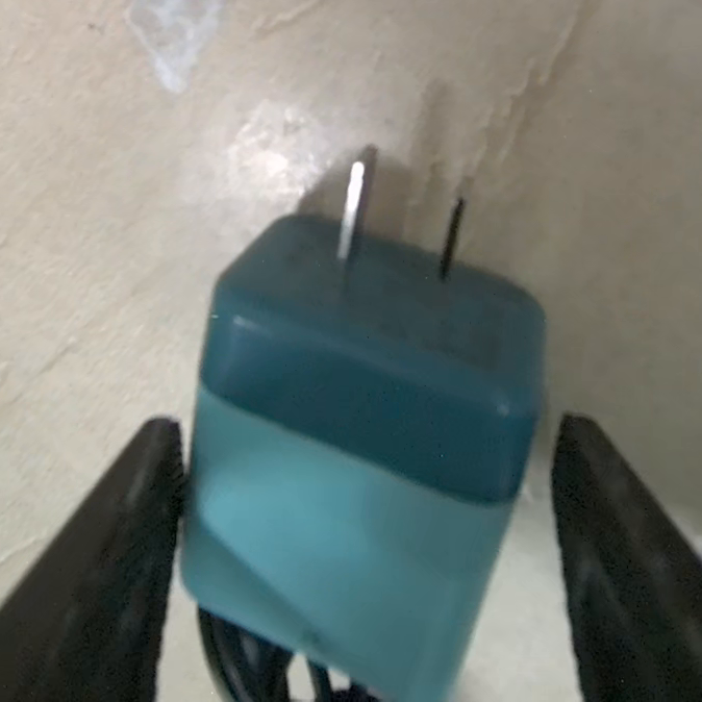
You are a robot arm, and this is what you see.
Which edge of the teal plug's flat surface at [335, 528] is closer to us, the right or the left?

the right edge

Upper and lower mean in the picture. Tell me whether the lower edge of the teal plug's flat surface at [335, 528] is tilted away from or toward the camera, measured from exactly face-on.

away from the camera

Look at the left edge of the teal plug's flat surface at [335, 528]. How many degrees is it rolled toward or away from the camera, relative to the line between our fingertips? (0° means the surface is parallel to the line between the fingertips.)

away from the camera by 13 degrees

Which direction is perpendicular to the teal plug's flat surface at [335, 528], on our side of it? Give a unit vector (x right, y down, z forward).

[-0.24, 0.51, -0.83]

